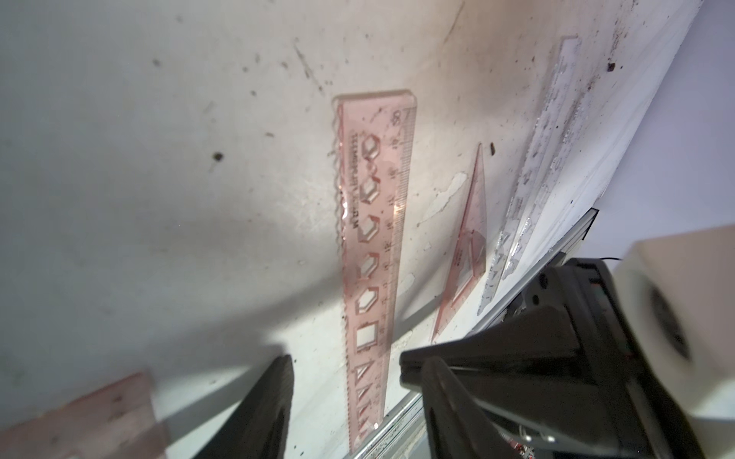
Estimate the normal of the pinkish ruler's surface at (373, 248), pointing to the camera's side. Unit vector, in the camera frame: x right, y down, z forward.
[0.64, 0.43, -0.64]

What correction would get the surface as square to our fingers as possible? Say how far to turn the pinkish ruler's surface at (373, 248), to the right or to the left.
Turn it to the left by 39 degrees

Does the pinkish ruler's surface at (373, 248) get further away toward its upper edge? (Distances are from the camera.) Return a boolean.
False

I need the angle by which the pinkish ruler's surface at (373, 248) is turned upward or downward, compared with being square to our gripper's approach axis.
Downward by 6 degrees

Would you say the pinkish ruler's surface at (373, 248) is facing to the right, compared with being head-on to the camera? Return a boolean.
True

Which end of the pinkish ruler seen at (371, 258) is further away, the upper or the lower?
The lower end

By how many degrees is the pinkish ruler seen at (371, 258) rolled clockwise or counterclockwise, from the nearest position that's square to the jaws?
Clockwise by 1 degree

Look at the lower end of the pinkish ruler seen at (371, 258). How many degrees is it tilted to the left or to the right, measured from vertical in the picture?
To the left by 2 degrees

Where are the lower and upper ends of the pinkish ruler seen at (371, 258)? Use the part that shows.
(363, 451) and (378, 90)

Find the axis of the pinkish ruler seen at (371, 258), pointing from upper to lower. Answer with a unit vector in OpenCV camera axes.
[-0.03, 0.85, 0.53]

